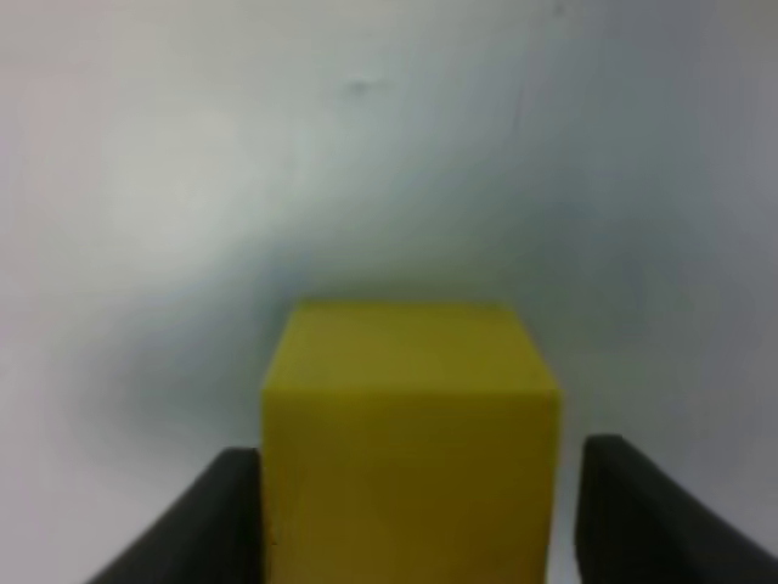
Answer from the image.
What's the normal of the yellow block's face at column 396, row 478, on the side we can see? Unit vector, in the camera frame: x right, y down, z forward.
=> x=0.01, y=0.20, z=-0.98
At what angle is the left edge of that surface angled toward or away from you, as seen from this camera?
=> Toward me by 1 deg.
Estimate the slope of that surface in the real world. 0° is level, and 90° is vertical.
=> 4 deg.
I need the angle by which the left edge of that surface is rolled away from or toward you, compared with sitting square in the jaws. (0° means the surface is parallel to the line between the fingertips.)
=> Away from me by 1 deg.
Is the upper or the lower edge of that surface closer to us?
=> The upper edge.
